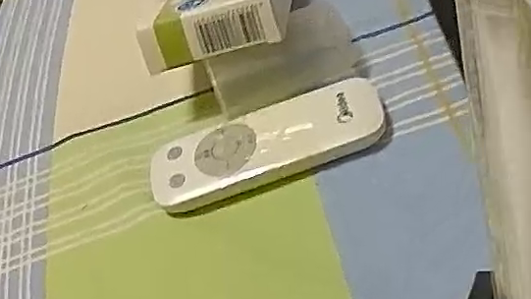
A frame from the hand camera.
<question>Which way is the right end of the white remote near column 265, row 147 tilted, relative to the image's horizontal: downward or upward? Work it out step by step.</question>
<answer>Ends: right column 382, row 106; left column 150, row 188
Result: Up.</answer>
